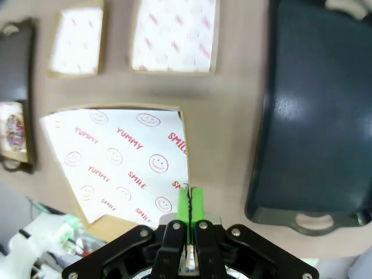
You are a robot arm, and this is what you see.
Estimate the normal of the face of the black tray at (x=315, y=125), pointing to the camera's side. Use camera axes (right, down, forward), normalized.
x=-0.19, y=0.24, z=-0.95
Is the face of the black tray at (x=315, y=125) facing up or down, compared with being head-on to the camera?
down
